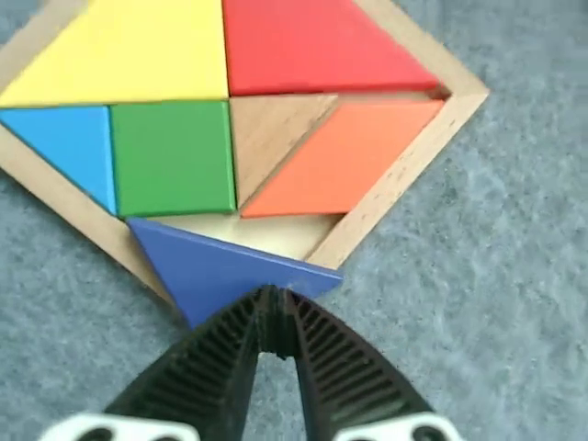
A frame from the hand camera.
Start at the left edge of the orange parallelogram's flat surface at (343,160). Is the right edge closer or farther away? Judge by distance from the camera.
farther away
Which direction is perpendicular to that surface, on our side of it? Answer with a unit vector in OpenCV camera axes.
[0.10, -0.03, -1.00]
